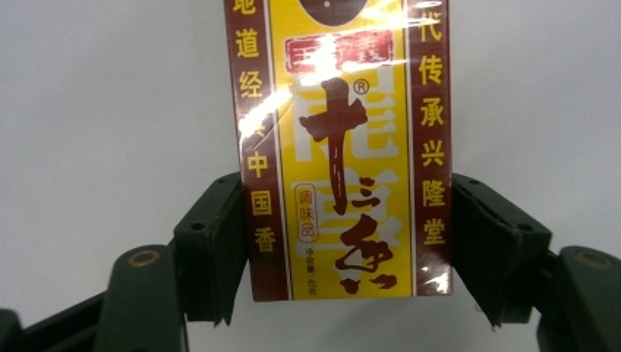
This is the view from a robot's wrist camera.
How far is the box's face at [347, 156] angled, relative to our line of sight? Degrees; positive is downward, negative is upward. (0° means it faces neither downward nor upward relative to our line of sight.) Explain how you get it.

Normal (right, down, forward): (-0.06, 0.15, -0.99)
Result: 5

